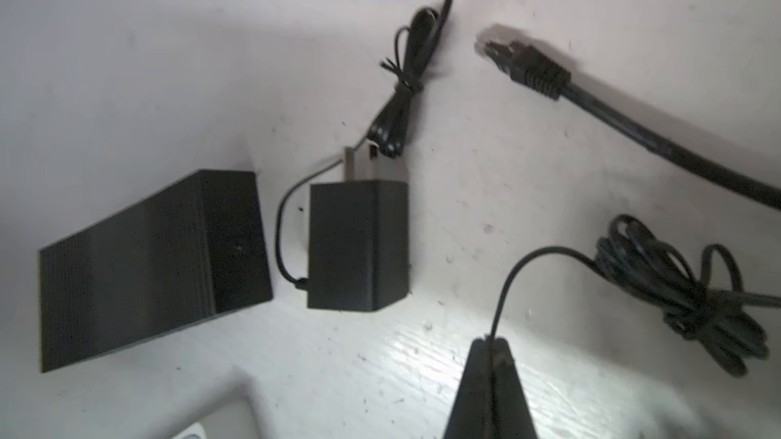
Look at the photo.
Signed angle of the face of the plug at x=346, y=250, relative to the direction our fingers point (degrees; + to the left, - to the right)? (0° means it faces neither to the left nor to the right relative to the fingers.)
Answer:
21
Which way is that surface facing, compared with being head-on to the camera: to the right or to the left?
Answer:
To the left.
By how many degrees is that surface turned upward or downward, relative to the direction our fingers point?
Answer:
Upward by 33°.
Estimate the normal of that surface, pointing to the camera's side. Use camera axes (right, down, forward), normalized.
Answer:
[-0.55, 0.03, -0.84]
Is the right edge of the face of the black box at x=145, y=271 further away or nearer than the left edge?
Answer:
Nearer.
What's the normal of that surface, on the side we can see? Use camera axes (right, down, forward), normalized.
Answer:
[-0.57, 0.06, -0.82]
